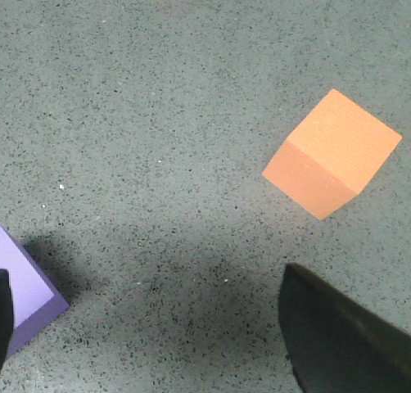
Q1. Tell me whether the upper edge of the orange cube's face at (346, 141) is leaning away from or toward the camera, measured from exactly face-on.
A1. Away.

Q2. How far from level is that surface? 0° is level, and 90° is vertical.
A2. 1°.

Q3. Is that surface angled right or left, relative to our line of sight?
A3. Right.

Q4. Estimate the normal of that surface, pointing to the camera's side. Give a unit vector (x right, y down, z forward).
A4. x=0.16, y=-0.35, z=-0.92

